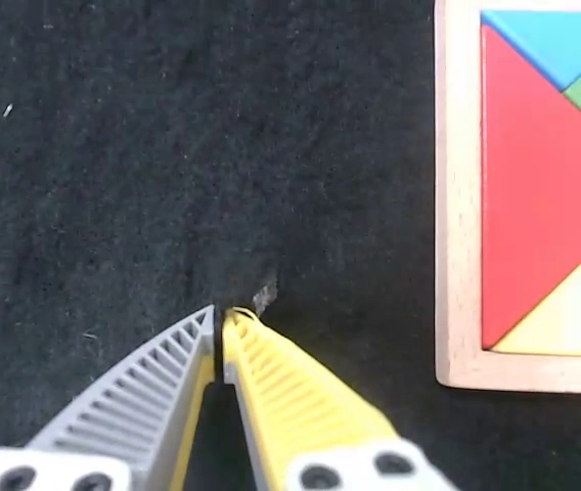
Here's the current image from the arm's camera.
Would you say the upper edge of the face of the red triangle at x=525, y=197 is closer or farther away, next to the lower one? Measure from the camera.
farther away
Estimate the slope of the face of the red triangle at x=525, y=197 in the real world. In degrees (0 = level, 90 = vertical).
1 degree
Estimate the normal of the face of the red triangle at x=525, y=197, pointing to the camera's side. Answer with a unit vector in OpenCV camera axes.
[0.05, -0.10, -0.99]
